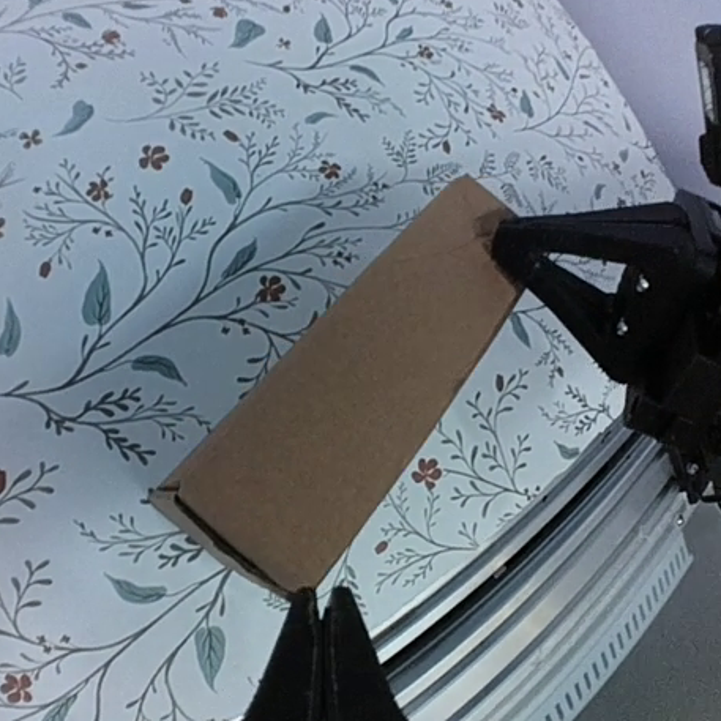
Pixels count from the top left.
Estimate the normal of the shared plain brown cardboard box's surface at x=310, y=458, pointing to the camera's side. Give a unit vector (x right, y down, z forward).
[0.33, -0.23, -0.91]

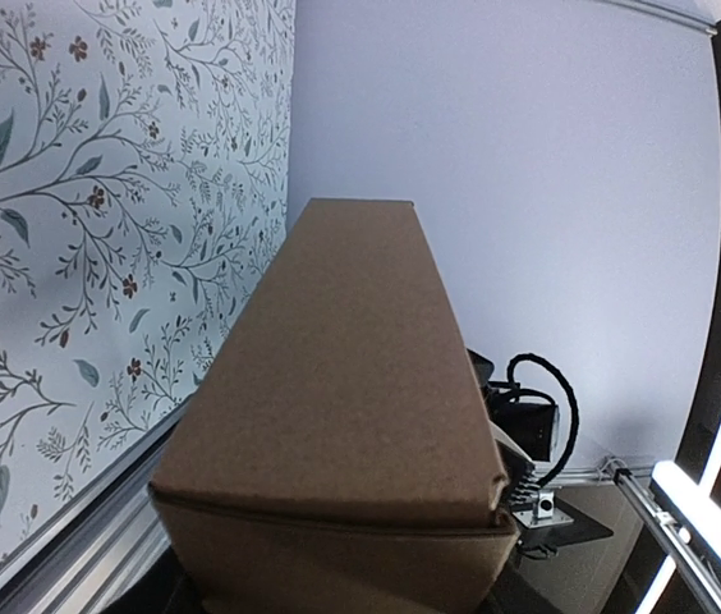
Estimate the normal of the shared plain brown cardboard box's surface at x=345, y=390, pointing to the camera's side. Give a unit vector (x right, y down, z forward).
[0.02, -0.88, -0.47]

